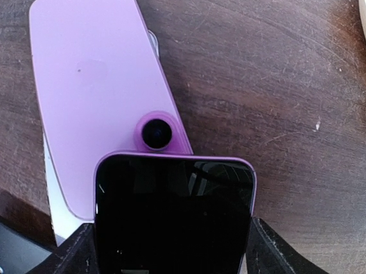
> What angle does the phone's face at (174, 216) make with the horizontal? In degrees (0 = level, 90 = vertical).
3°.
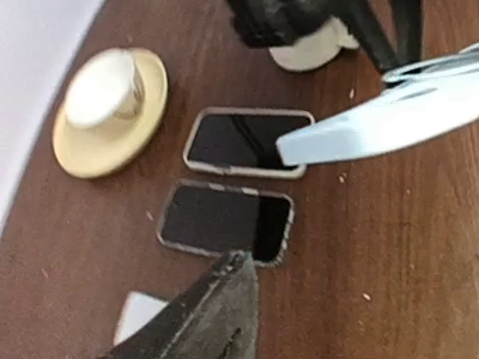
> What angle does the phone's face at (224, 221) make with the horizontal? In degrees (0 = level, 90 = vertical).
0°.
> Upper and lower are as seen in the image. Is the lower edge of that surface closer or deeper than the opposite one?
Closer.
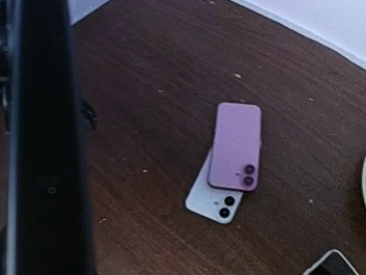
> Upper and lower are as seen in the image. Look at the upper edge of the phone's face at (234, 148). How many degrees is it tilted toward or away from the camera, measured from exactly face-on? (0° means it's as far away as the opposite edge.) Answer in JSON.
{"direction": "away", "degrees": 31}
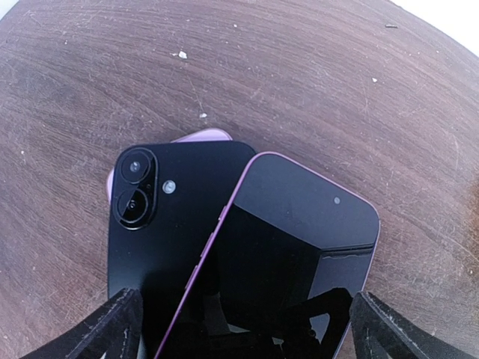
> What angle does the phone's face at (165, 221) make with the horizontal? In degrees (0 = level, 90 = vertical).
1°.
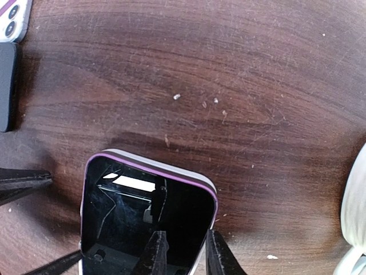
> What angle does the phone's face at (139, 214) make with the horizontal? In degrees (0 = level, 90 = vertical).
3°.
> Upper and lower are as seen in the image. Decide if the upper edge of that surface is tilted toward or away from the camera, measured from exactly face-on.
Toward.
